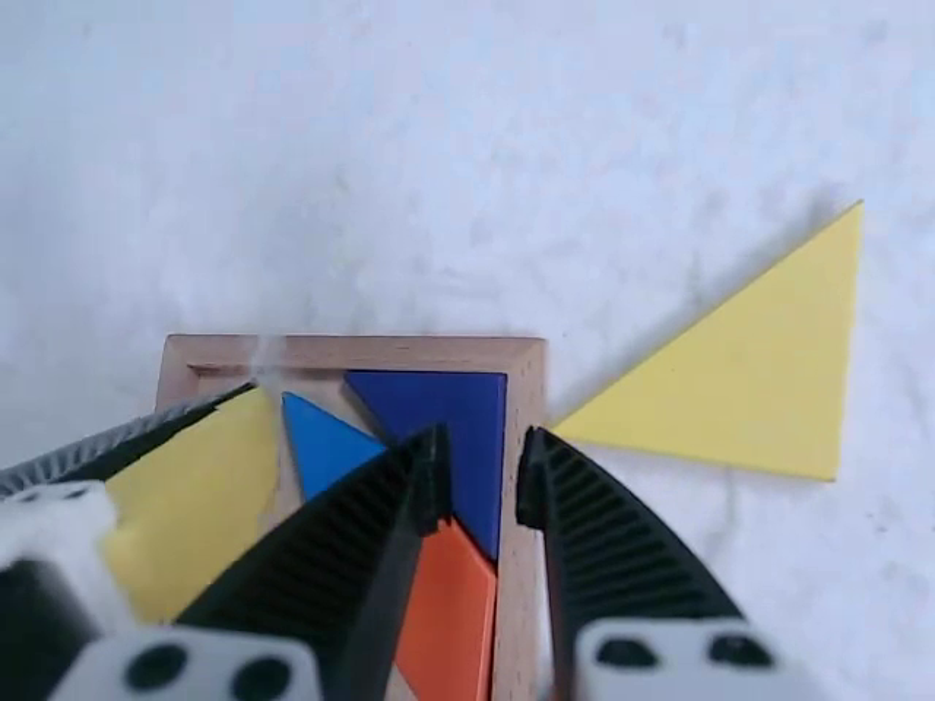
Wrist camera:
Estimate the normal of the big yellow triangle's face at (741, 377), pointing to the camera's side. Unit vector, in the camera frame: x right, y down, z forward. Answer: (-0.21, -0.14, -0.97)
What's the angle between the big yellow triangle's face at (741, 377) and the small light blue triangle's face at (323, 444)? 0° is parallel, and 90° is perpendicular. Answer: 2°.
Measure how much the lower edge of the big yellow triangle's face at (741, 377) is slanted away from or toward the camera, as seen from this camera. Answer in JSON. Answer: {"direction": "toward", "degrees": 6}
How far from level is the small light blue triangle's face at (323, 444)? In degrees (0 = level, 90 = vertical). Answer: 4°.
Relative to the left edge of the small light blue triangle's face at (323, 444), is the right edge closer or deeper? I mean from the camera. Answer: Closer.
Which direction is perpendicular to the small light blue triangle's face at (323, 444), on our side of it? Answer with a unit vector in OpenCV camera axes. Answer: (-0.21, -0.18, -0.96)
